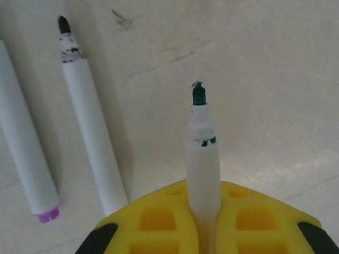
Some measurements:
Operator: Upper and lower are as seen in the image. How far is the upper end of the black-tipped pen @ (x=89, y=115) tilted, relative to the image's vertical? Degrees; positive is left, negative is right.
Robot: 16
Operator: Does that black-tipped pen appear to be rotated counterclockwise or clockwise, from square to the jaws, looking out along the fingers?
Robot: counterclockwise
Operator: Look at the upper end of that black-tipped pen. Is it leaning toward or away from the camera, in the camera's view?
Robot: toward the camera
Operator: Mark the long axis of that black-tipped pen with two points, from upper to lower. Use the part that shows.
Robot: (x=61, y=16) and (x=117, y=211)
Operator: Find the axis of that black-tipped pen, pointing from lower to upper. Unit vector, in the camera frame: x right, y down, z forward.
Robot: x=-0.20, y=-0.93, z=-0.31
